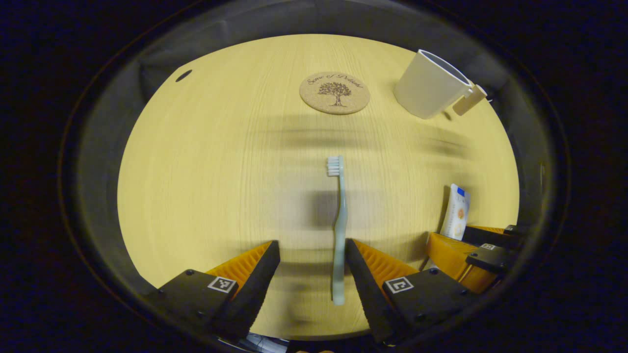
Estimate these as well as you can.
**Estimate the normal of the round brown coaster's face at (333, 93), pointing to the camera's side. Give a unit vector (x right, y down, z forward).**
(-0.01, -0.18, -0.98)

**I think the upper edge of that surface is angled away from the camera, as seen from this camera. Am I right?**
Yes

